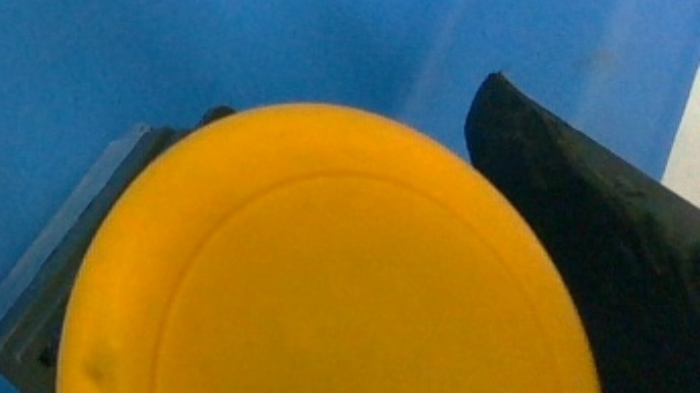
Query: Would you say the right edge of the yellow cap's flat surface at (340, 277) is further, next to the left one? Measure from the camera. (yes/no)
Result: Yes.
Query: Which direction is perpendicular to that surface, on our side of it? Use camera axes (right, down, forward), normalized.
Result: x=0.42, y=-0.01, z=-0.91
